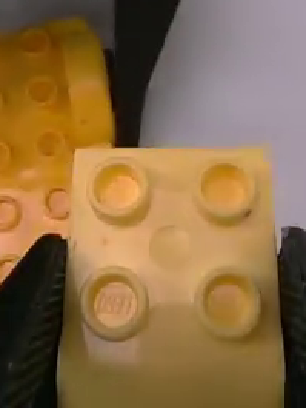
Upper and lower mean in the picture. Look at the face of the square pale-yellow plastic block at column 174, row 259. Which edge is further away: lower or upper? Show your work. Normal (right, down, forward): (0.00, -0.24, -0.97)
Result: Upper.
